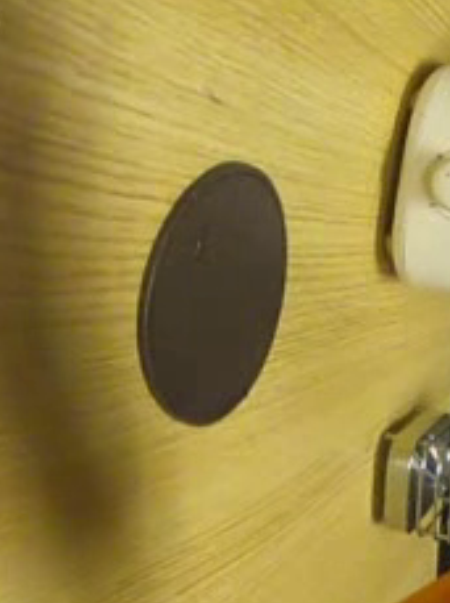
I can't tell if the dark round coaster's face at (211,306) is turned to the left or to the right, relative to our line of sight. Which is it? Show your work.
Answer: Normal (right, down, forward): x=0.86, y=0.21, z=-0.46
Result: right
